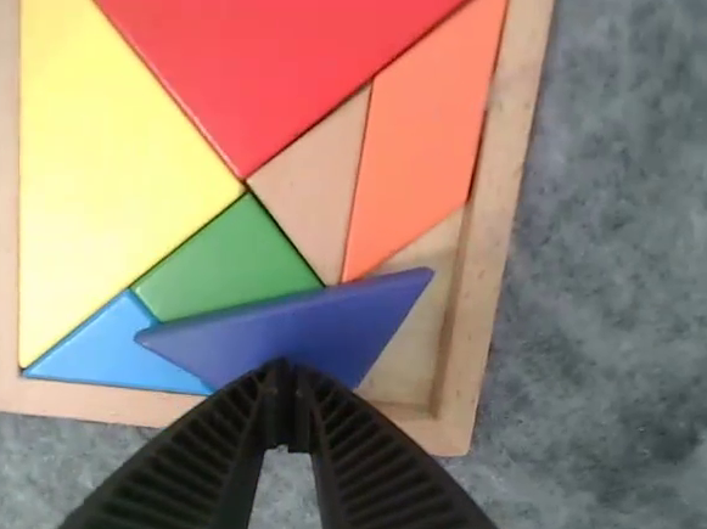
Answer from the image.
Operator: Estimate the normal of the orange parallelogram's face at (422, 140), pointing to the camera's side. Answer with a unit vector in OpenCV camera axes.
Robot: (0.09, 0.17, -0.98)
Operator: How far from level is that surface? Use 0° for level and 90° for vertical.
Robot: 1 deg
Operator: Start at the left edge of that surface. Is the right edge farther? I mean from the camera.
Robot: yes
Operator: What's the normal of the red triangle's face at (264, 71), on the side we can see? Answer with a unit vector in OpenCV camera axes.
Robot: (0.07, 0.16, -0.98)
